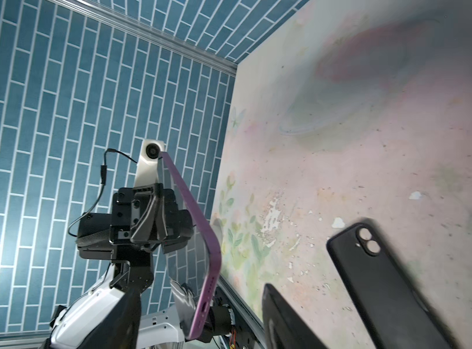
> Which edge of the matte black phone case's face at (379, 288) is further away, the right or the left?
left
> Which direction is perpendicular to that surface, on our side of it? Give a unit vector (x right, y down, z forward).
(-0.84, -0.18, -0.51)
